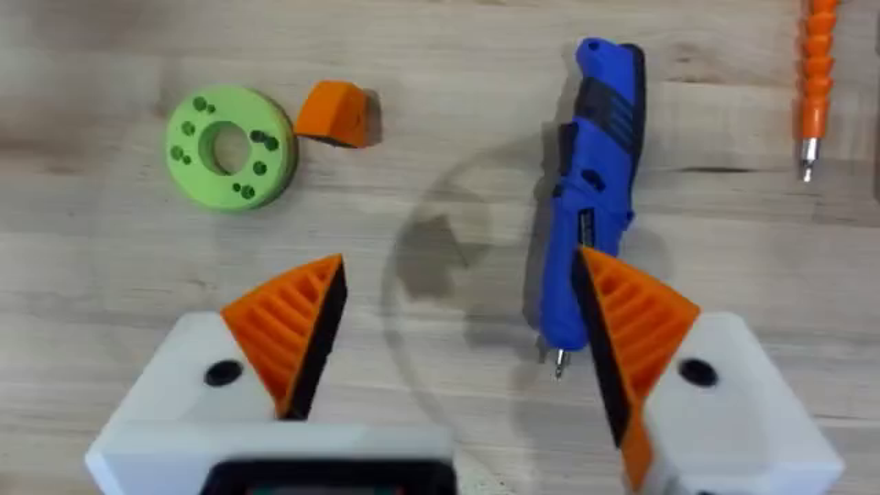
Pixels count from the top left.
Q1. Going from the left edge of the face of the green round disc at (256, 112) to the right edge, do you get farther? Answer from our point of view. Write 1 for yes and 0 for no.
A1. 0

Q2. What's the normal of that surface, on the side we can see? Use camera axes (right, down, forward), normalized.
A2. (-0.07, 0.12, -0.99)

